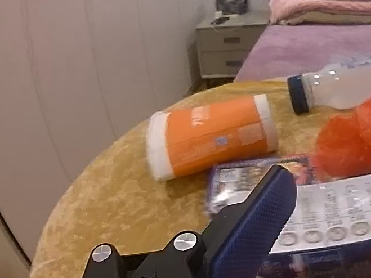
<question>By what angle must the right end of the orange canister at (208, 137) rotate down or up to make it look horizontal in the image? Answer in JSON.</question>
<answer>{"turn": "down", "degrees": 17}</answer>
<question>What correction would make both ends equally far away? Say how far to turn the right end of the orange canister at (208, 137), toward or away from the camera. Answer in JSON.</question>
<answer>{"turn": "away", "degrees": 2}</answer>
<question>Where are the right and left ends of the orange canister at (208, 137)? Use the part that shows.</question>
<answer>(273, 118) and (144, 156)</answer>
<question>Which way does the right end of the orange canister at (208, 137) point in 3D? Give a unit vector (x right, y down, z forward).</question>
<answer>(0.95, -0.28, -0.10)</answer>
